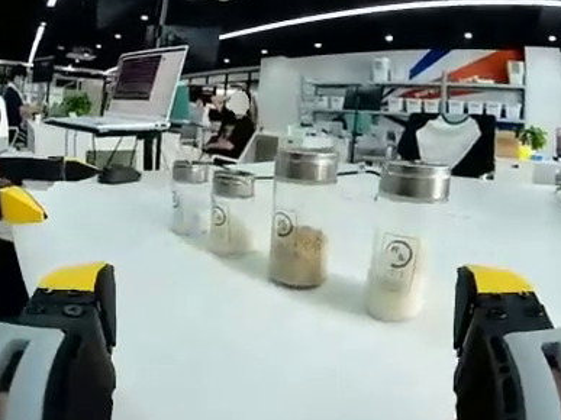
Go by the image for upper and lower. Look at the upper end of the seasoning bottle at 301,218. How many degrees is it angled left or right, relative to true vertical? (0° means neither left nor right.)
0°.
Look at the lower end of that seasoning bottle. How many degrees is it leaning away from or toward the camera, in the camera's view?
17° away from the camera.
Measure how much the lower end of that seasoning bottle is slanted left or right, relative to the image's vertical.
5° left.
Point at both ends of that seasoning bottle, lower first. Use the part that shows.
295,287 and 306,148
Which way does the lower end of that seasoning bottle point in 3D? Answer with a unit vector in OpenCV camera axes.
(-0.07, 0.96, 0.26)
